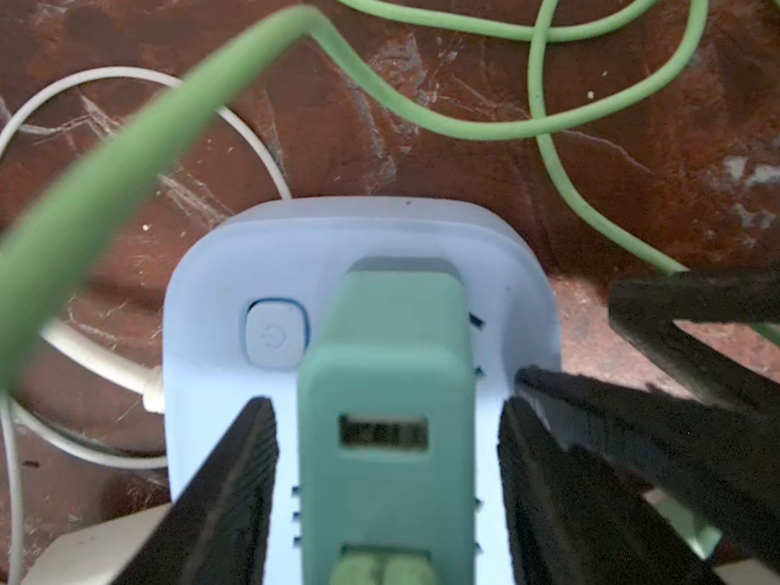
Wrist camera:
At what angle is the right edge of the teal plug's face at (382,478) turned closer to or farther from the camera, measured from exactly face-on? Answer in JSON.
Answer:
{"direction": "closer", "degrees": 5}
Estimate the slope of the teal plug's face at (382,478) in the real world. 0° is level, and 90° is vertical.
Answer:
5°
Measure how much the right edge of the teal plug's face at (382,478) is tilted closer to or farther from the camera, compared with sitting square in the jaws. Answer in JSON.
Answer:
{"direction": "closer", "degrees": 5}
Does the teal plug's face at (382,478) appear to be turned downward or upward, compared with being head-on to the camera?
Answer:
down
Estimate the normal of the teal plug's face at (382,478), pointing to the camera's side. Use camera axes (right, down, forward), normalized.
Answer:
x=-0.06, y=0.28, z=-0.96
